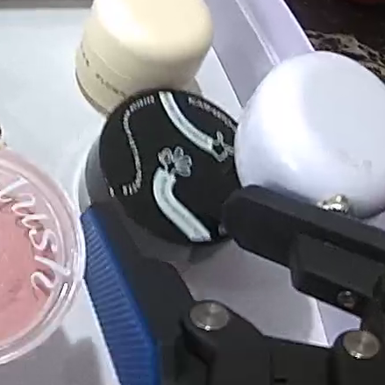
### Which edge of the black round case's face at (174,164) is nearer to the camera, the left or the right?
left

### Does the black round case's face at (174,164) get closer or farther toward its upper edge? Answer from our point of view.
farther

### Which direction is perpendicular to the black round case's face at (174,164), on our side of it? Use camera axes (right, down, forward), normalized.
[0.42, -0.46, -0.79]

